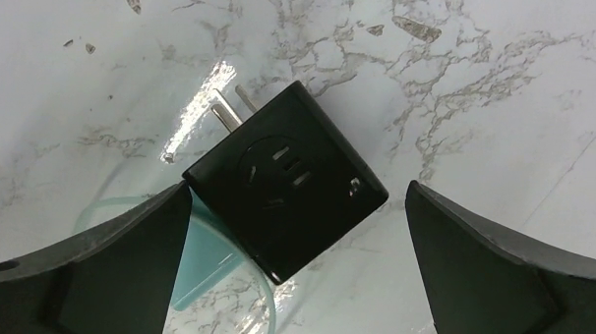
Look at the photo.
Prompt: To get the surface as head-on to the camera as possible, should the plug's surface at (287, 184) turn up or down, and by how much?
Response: turn it 8° up

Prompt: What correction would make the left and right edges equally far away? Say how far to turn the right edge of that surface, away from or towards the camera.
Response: 0°

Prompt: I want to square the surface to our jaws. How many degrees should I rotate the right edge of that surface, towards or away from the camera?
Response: turn it 2° towards the camera

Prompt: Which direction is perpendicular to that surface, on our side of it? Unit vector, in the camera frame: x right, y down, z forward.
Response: x=0.02, y=0.09, z=-1.00

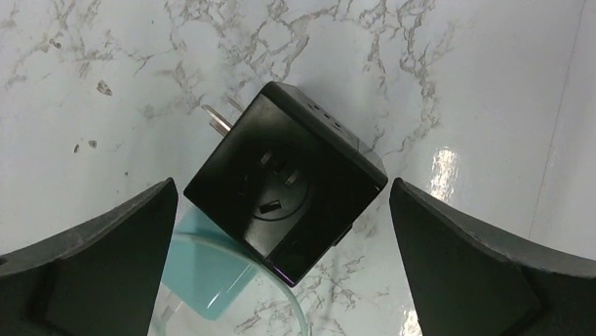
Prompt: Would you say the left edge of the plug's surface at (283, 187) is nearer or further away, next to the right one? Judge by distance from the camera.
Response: further away

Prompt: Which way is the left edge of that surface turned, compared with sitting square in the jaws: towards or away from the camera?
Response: away from the camera

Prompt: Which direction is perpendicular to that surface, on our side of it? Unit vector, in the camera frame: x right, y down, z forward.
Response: x=-0.16, y=0.14, z=-0.98

